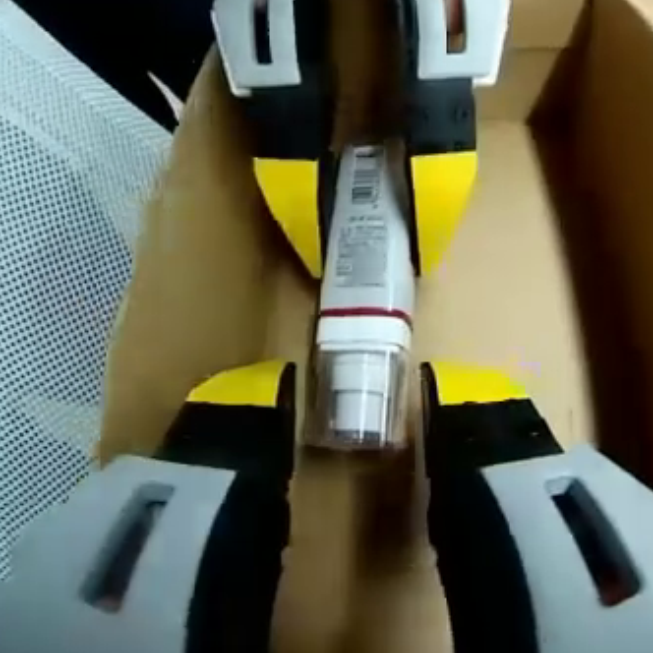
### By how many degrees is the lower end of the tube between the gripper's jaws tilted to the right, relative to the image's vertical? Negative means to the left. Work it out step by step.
Ends: lower (353,450); upper (377,146)
Result: -5

